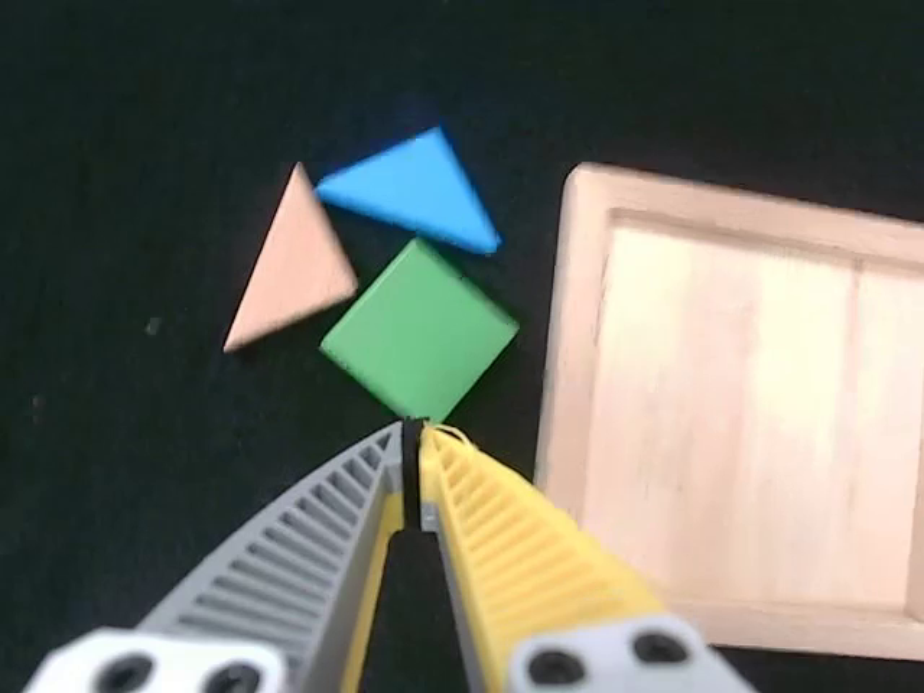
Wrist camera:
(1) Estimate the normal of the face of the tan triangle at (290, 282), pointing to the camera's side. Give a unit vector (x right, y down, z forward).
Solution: (0.18, 0.04, -0.98)
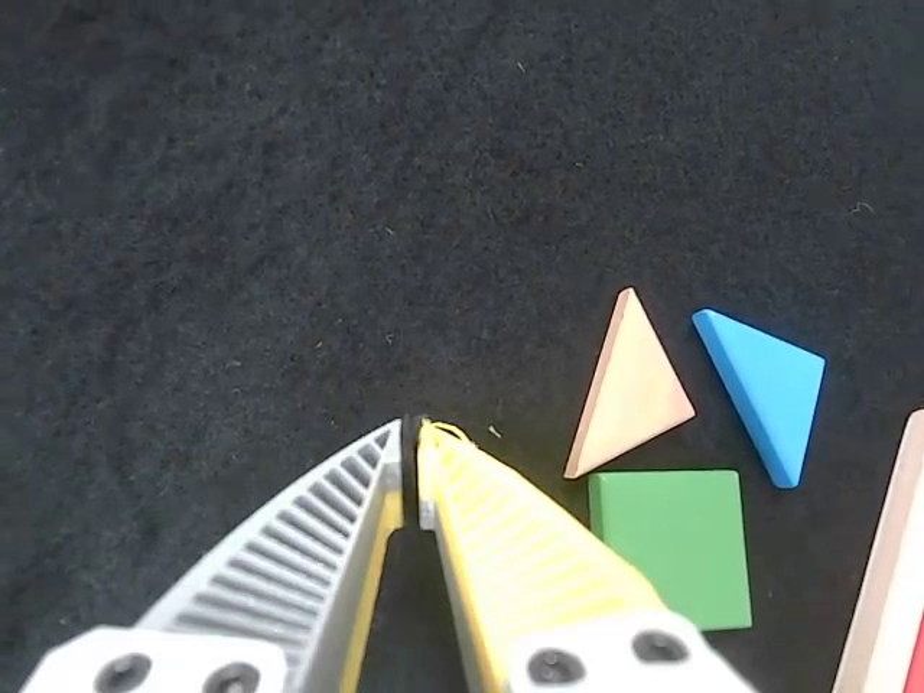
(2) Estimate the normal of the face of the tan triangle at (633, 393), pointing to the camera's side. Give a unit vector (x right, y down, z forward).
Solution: (0.16, -0.16, -0.97)
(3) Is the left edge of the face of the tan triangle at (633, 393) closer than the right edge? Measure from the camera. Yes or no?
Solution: Yes
